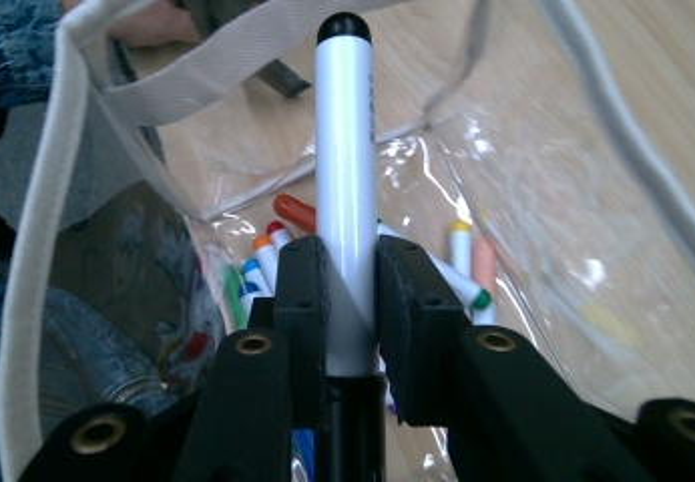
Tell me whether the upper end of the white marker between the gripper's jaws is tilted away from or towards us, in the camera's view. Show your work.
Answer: Ends: upper <342, 13>; lower <355, 376>
Axis, lower to upper (right, down, forward): [-0.03, -0.99, 0.15]
Result: Away from us.
